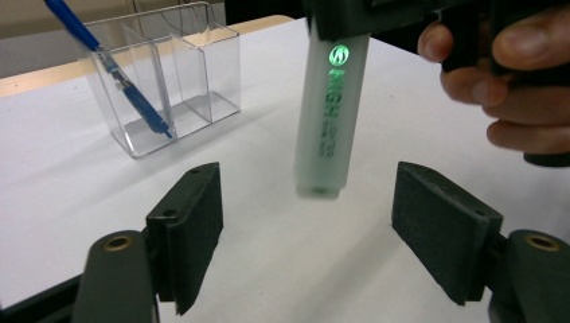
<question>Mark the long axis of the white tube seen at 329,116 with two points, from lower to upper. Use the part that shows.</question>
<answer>316,198 and 343,26</answer>
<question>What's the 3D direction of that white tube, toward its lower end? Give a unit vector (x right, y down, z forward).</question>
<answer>x=-0.11, y=0.95, z=0.29</answer>
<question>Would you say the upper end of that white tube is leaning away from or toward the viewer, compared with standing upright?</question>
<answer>Away from the viewer.</answer>
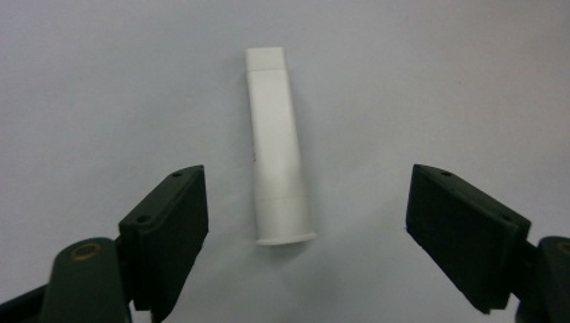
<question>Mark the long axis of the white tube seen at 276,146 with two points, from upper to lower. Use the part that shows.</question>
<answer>265,47 and 288,243</answer>
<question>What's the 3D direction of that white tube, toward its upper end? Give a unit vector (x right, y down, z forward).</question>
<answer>x=-0.12, y=-0.97, z=0.19</answer>
